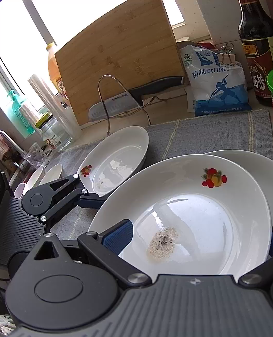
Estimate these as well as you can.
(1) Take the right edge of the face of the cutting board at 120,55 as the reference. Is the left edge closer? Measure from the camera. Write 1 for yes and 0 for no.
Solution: 0
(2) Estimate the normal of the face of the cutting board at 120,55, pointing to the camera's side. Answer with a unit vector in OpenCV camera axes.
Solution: (-0.47, 0.52, -0.72)
